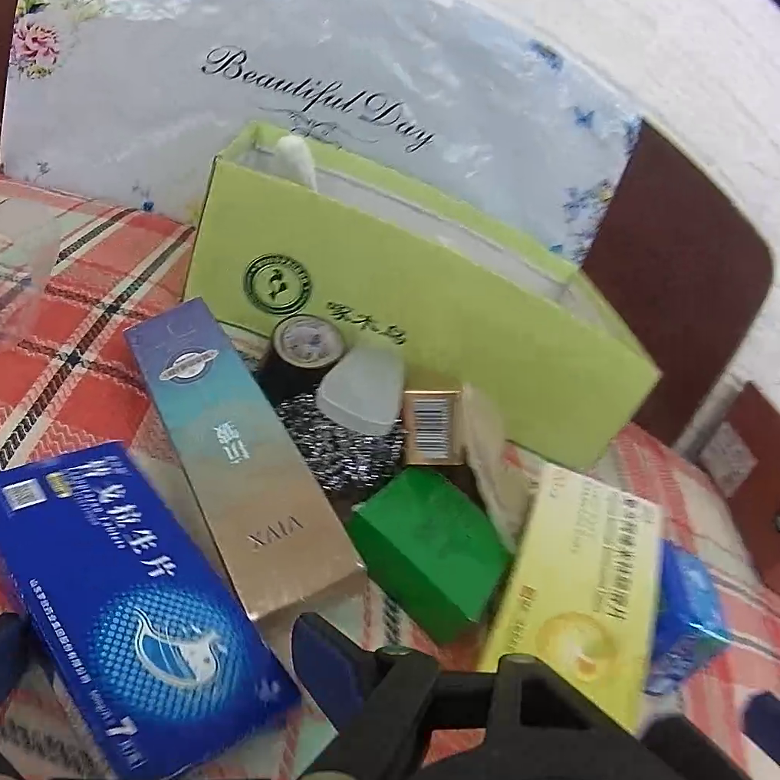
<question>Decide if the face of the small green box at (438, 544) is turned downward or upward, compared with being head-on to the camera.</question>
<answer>Upward.</answer>
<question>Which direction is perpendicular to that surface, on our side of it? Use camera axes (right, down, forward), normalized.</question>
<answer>[0.44, -0.75, -0.50]</answer>
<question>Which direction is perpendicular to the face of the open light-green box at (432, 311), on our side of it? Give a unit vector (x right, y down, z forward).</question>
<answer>[0.04, 0.56, -0.83]</answer>
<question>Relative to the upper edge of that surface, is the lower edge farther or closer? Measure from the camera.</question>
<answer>Farther.</answer>
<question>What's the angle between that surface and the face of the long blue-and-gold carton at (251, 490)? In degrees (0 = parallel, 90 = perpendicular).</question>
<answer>75°.</answer>
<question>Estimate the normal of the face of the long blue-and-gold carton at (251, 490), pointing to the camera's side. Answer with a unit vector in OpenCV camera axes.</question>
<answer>[0.03, -0.65, -0.76]</answer>
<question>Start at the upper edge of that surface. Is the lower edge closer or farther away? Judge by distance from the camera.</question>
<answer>Closer.</answer>
